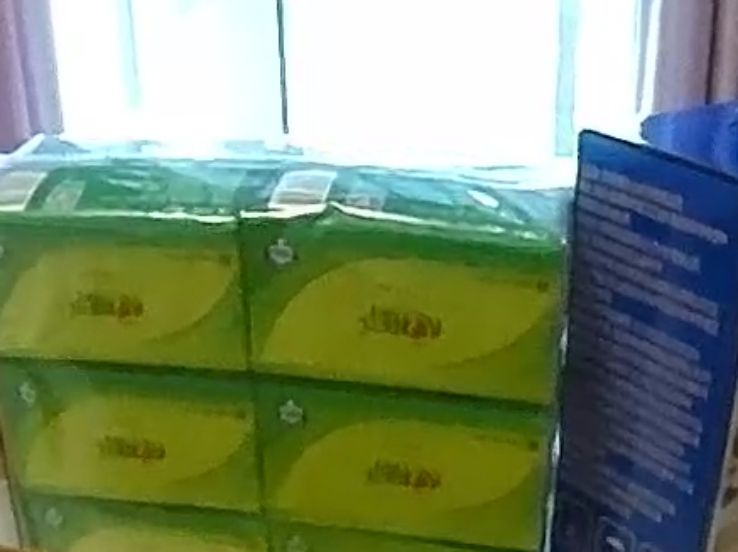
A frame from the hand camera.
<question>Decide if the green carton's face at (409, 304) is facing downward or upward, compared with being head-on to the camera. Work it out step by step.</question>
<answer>Normal (right, down, forward): x=-0.19, y=0.40, z=-0.90
Result: Downward.</answer>
